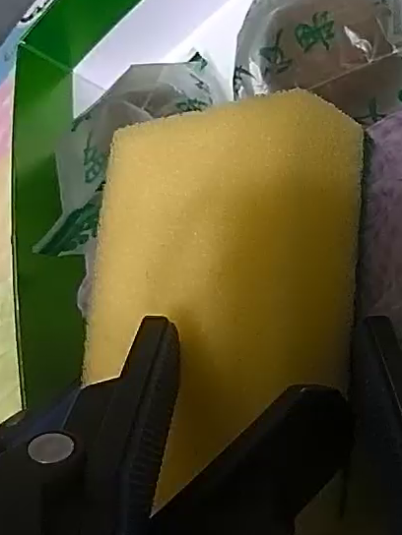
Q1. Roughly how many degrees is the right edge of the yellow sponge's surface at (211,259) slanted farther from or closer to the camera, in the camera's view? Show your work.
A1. Normal (right, down, forward): x=-0.67, y=-0.12, z=-0.73
Result: closer by 42 degrees

